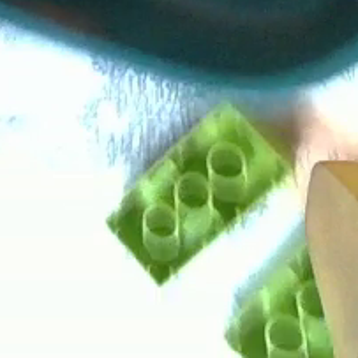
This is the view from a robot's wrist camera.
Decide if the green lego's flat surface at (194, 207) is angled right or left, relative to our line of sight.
Left
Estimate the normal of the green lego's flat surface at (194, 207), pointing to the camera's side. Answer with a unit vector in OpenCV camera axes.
(-0.25, 0.27, -0.93)
